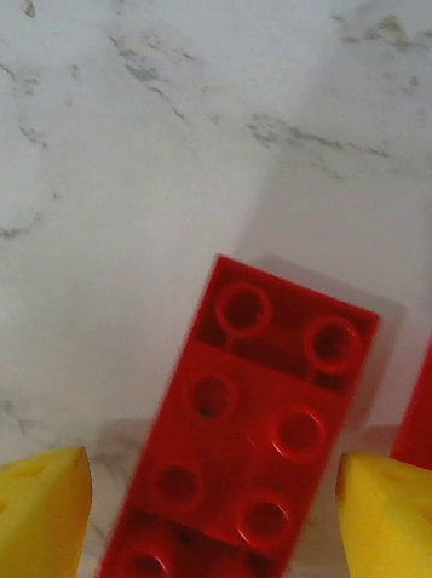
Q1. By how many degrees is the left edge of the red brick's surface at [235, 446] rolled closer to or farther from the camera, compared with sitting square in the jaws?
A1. 2 degrees farther

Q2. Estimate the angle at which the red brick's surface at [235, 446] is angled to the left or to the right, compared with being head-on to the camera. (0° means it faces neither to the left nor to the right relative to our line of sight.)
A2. 0 degrees

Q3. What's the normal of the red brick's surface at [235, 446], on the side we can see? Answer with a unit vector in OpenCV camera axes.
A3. x=-0.03, y=0.00, z=-1.00

